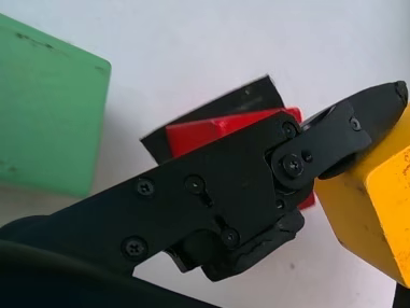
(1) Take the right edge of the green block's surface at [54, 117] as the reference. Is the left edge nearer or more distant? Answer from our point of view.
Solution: Nearer.
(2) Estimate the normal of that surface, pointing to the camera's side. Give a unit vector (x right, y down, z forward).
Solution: [0.53, 0.01, -0.85]
